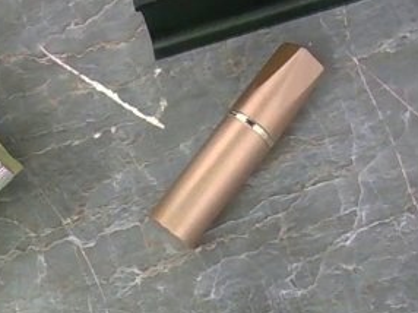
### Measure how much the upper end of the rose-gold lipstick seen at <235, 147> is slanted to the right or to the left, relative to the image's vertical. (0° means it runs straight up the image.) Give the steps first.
Ends: upper <308, 50>; lower <171, 233>
Result: right by 37°

